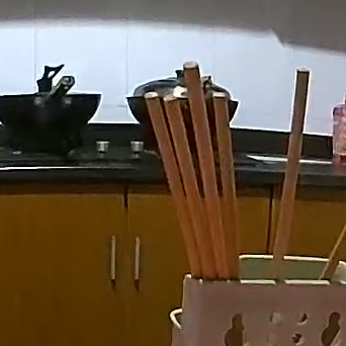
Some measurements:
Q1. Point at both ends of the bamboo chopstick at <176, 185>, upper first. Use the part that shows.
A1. <152, 96> and <199, 276>

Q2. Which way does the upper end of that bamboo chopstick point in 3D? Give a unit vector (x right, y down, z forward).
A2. (-0.21, -0.82, -0.54)

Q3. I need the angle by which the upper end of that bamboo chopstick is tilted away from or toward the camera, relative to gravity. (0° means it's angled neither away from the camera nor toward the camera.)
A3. Toward the camera by 31 deg

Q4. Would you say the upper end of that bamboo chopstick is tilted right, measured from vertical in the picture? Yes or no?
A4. No

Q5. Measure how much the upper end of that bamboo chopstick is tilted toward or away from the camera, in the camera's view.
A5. Toward the camera by 34 deg

